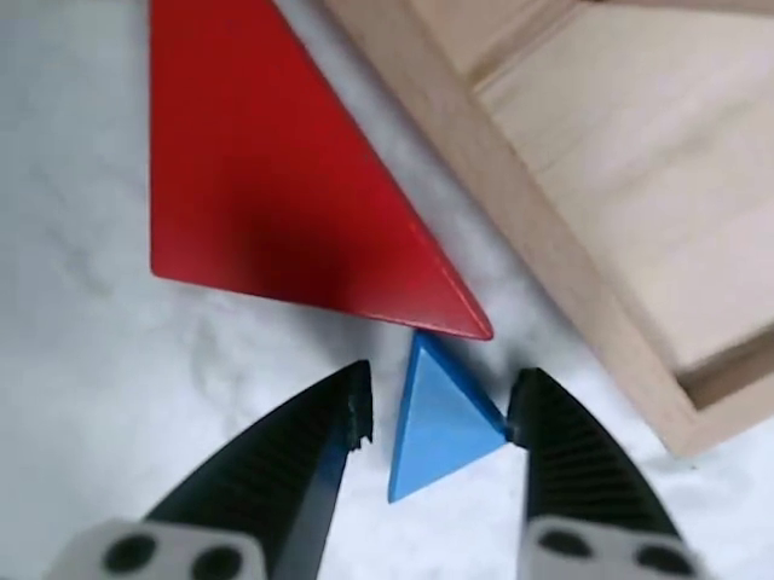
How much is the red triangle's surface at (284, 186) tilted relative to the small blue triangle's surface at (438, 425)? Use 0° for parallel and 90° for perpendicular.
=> 1 deg.
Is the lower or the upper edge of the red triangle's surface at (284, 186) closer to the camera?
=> The upper edge.
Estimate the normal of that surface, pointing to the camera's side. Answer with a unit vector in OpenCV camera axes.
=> (-0.07, 0.44, -0.90)
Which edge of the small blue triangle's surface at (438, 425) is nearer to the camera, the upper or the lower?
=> The upper edge.
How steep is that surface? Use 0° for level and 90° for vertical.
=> 2 deg.
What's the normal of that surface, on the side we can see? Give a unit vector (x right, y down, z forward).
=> (-0.05, 0.44, -0.90)
